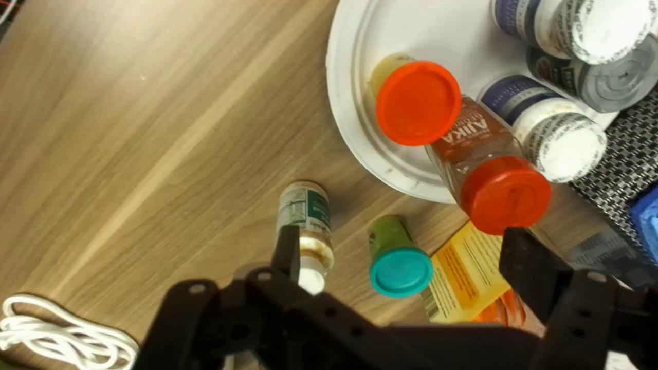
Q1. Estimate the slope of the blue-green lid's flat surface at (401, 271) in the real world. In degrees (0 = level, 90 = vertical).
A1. 1°

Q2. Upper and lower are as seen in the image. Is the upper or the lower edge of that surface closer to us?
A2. The upper edge

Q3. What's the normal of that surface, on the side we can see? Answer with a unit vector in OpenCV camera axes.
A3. x=0.07, y=0.54, z=-0.84

